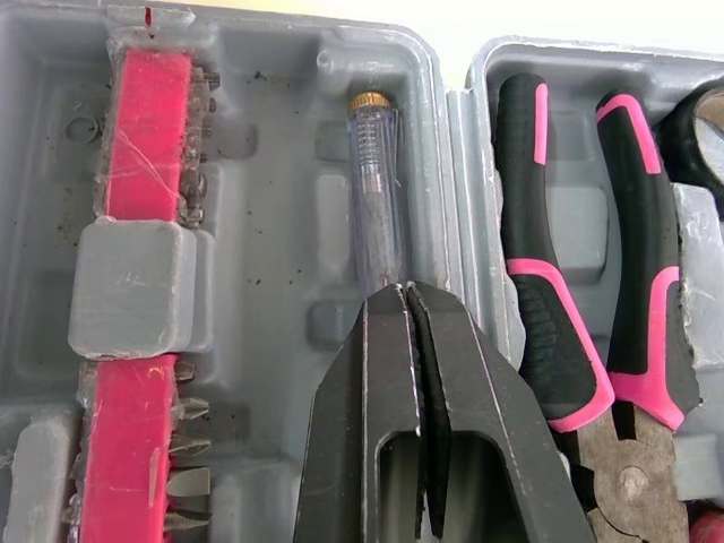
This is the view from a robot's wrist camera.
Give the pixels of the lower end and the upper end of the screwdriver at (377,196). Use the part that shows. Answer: (382,294) and (370,92)
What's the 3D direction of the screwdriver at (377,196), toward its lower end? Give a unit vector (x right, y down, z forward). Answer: (0.05, 0.99, -0.16)
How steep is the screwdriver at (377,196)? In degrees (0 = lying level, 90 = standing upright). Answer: 3°.
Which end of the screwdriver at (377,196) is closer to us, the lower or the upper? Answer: Lower.
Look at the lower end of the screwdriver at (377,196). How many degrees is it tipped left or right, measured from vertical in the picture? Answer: 3° right.
